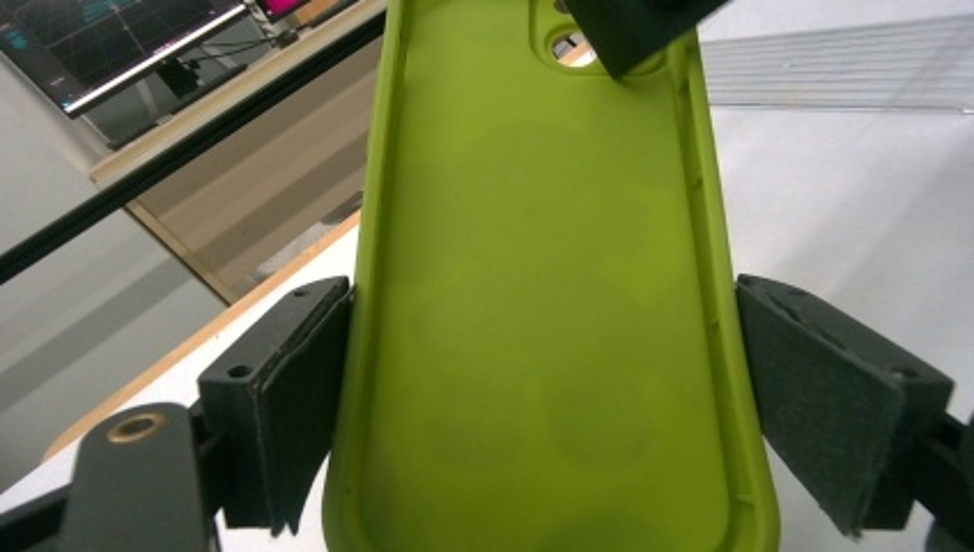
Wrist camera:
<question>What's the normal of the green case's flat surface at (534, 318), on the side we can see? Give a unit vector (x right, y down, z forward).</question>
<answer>(0.00, -0.34, -0.94)</answer>
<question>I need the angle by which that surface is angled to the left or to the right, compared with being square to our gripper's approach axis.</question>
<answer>0 degrees</answer>
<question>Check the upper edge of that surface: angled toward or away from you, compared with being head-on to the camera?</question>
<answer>away from me</answer>
